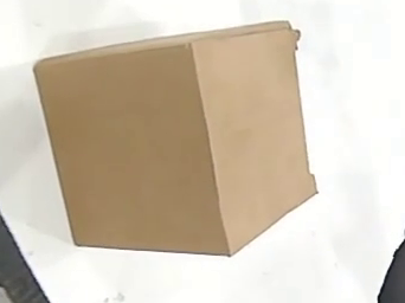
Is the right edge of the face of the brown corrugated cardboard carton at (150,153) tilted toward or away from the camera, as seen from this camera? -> Toward the camera
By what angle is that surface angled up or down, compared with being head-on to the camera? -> 20° down
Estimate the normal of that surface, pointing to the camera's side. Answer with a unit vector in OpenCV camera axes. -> x=-0.49, y=0.28, z=-0.83
